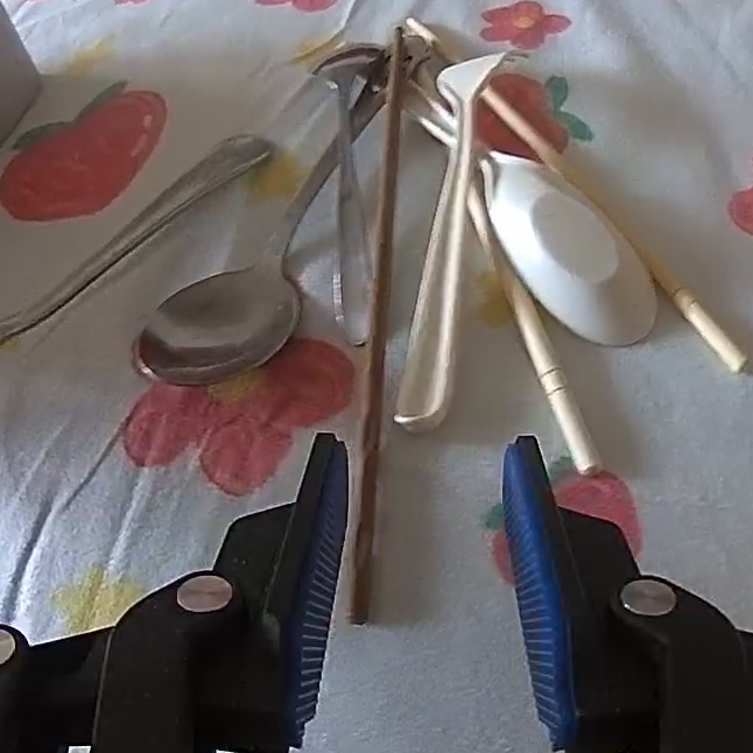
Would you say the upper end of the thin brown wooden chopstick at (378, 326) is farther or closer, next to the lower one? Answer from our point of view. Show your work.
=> Ends: upper (401, 28); lower (359, 623)
Axis, lower to upper (right, down, forward): (0.06, -0.87, 0.48)
Result: farther
